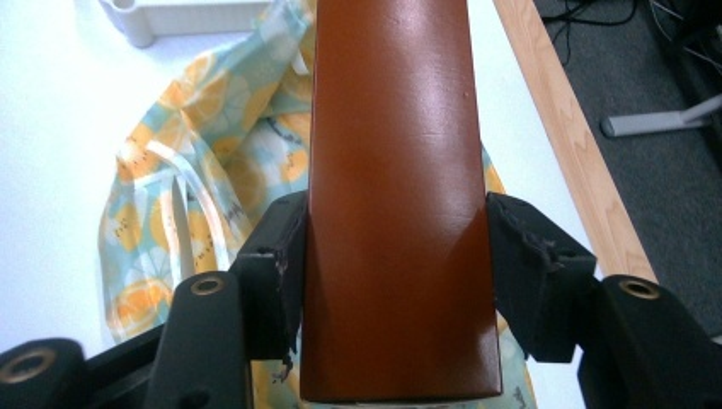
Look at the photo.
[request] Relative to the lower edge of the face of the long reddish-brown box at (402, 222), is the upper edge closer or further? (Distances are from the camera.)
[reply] Further.
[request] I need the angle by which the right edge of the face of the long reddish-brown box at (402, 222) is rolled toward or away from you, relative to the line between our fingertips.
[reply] 1 deg away from me.
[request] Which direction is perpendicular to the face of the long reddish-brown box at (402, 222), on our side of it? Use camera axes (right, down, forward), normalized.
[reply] (0.03, -0.27, -0.96)
